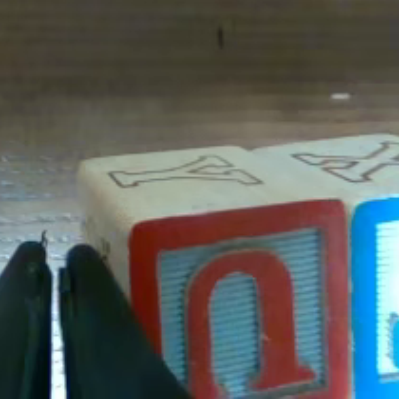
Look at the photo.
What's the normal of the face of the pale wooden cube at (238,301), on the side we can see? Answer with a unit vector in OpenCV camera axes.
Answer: [0.37, 0.28, -0.89]
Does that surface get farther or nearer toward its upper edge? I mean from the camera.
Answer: Nearer
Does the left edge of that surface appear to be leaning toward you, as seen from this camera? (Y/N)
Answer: Y
